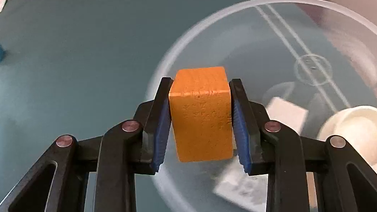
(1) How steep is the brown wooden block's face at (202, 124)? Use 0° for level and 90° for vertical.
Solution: 52°
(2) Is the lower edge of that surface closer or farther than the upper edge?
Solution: farther
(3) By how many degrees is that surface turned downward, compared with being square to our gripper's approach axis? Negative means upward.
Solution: -11
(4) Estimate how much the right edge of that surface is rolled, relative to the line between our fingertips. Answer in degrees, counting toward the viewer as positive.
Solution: 0
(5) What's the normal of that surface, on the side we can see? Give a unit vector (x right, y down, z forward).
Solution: (-0.04, 0.42, -0.91)
